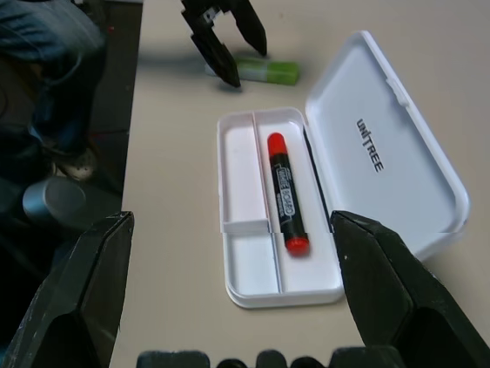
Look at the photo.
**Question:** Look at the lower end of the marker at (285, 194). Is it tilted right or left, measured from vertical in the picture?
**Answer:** Right.

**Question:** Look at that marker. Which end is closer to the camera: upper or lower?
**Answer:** Lower.

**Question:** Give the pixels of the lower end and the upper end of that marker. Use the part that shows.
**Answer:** (298, 256) and (273, 133)

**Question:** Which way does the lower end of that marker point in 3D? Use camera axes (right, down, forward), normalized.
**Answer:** [0.09, 0.75, -0.65]

